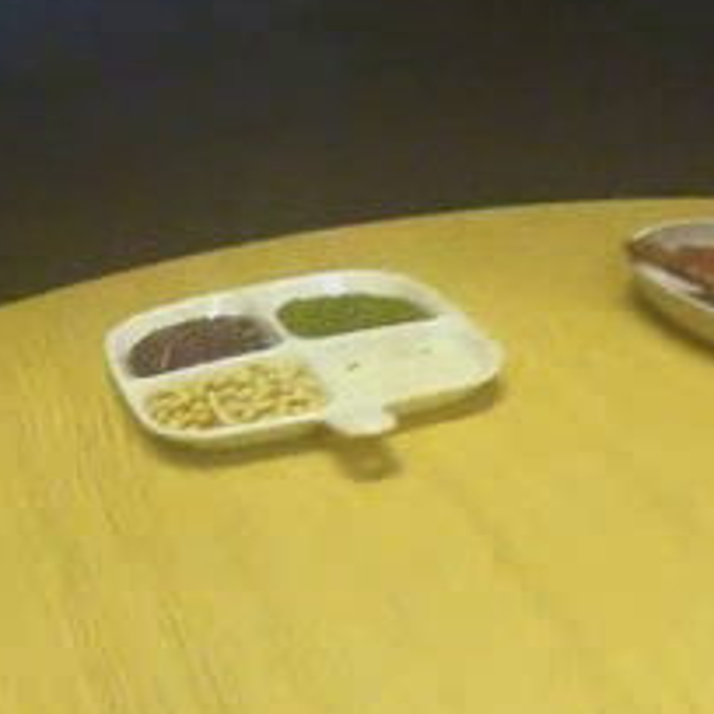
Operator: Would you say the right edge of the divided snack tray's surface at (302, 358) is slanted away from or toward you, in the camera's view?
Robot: toward me
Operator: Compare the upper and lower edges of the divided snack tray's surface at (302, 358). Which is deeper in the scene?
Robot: the upper edge
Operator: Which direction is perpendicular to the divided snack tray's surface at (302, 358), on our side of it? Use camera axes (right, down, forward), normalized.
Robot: [-0.11, -0.91, -0.41]
